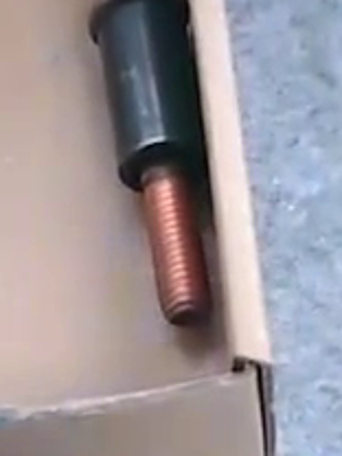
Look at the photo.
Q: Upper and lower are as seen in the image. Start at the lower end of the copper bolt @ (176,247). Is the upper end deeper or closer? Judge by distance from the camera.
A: deeper
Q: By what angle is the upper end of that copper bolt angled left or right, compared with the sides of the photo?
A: left by 10 degrees
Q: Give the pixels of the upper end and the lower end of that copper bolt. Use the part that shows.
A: (162,166) and (189,325)
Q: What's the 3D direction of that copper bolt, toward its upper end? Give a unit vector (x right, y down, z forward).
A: x=-0.16, y=-0.86, z=0.48
